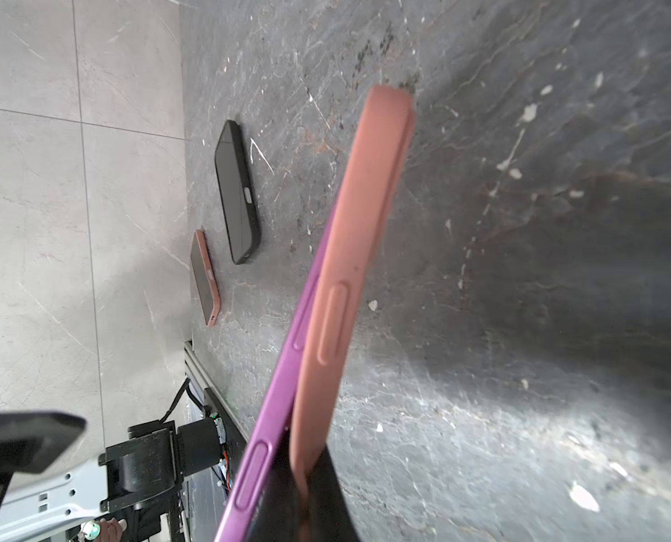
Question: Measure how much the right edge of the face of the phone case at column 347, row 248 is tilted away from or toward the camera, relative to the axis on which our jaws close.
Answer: toward the camera by 1 degree

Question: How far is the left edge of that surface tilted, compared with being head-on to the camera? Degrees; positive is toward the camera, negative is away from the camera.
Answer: 8

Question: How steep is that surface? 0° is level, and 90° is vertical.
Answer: 58 degrees

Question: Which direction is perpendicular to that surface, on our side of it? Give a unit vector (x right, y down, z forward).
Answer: [0.10, 0.02, -1.00]

